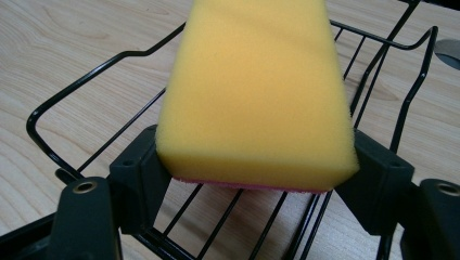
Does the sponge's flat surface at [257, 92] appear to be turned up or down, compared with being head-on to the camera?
Up
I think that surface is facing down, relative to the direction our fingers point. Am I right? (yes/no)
No
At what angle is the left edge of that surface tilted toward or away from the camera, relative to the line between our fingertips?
Toward by 1°
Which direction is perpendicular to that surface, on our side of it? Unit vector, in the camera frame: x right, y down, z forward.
x=0.03, y=-0.44, z=-0.90
